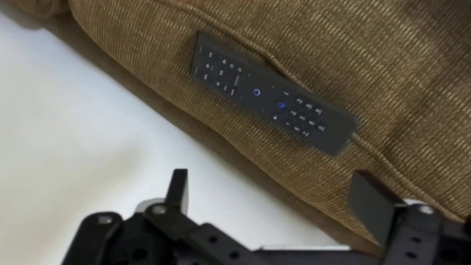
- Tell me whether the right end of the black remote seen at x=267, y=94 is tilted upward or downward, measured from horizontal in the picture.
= Down
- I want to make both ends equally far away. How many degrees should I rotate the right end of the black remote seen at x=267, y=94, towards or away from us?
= Turn it 2 degrees away from us
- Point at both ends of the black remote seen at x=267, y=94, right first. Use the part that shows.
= x=347, y=142 and x=190, y=47
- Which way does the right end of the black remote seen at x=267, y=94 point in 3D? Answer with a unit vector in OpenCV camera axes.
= [0.85, 0.53, -0.05]
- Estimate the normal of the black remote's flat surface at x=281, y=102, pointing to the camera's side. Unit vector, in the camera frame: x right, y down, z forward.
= [-0.36, 0.51, -0.78]
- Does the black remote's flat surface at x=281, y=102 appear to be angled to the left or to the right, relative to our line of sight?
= Left
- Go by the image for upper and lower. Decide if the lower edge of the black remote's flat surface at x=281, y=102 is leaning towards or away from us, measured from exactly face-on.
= Away
